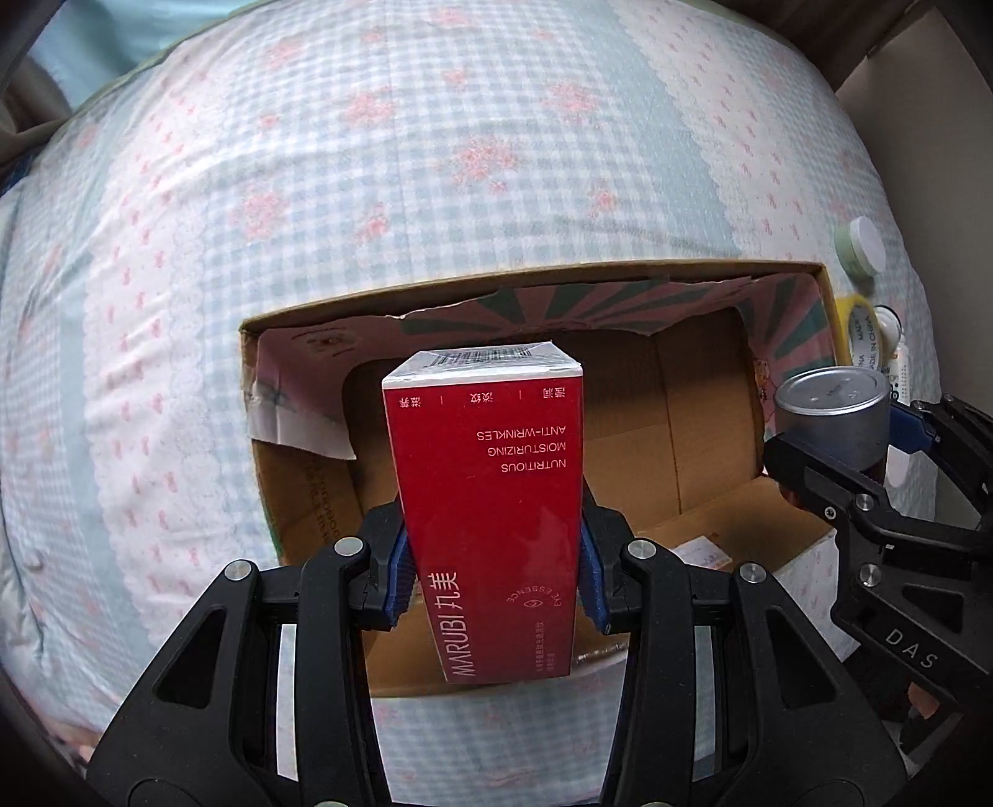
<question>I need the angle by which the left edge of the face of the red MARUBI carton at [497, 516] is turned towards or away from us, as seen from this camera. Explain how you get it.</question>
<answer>Normal (right, down, forward): [0.00, 0.25, -0.97]
Result: 0°.</answer>
